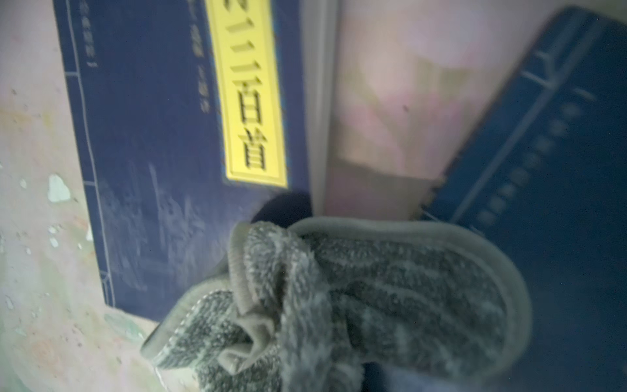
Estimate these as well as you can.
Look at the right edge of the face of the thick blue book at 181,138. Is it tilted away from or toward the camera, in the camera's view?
Toward
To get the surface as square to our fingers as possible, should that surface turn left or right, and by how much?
Turn it right by 17 deg
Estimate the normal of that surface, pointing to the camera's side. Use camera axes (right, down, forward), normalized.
[-0.28, 0.19, -0.94]
